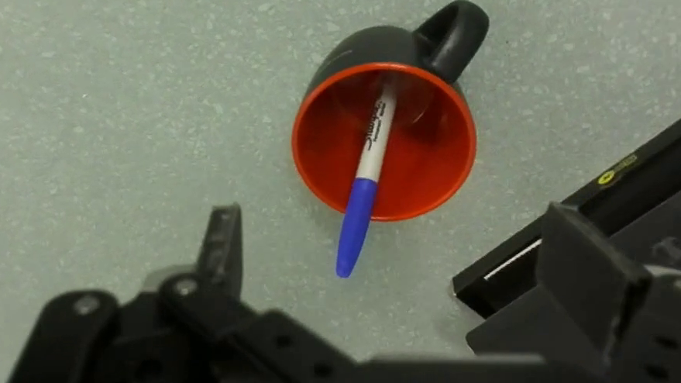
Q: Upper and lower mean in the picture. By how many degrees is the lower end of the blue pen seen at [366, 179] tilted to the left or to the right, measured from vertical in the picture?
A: 14° left
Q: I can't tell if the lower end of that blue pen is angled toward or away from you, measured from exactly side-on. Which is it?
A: Toward
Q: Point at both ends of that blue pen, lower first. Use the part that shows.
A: [342, 277] and [391, 81]
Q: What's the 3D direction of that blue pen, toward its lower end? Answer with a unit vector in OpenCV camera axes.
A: x=-0.24, y=0.92, z=-0.30
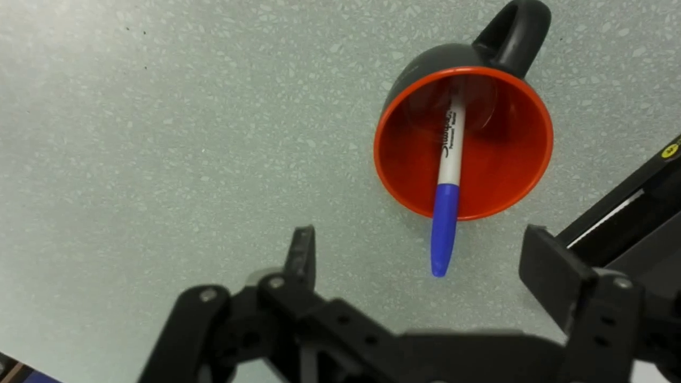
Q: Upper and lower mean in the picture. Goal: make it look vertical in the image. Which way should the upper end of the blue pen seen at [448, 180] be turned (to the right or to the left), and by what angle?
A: Turn it 5° left
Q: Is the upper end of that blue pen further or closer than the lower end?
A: Further
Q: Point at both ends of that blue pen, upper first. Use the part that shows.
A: [458, 80] and [439, 277]
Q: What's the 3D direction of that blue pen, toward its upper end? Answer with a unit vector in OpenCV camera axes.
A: x=0.17, y=-0.94, z=0.29
